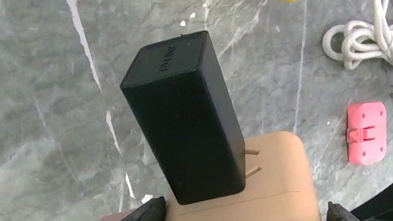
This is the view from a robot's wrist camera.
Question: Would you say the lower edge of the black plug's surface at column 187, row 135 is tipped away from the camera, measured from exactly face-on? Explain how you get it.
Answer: Normal (right, down, forward): x=-0.04, y=0.49, z=-0.87
Result: yes

